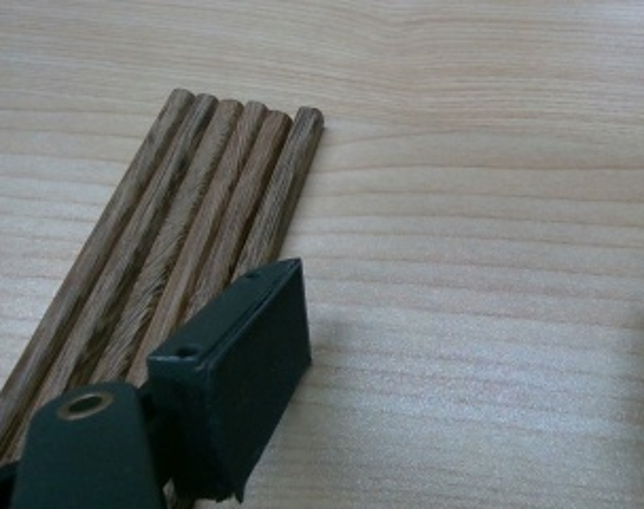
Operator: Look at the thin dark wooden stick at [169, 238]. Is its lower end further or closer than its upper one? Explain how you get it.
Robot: Ends: lower [96, 393]; upper [235, 101]
Axis, upper to lower (right, down, forward): (-0.25, 0.88, -0.42)
Result: Closer
